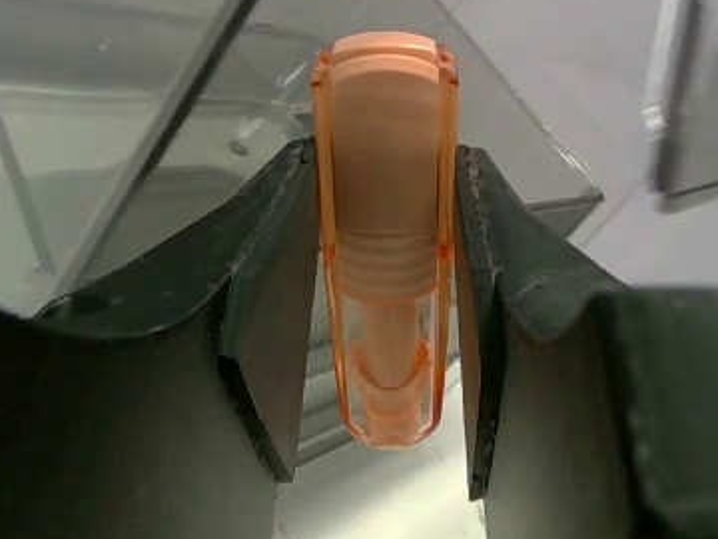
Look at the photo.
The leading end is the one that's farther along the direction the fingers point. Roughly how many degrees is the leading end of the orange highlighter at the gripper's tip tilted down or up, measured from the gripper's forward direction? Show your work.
Ends: upper (x=392, y=32); lower (x=388, y=448)
Axis, lower to upper (right, down, forward): (-0.01, -0.85, -0.53)
Fingers: (0.05, -0.90, 0.43)
Result: 57 degrees up

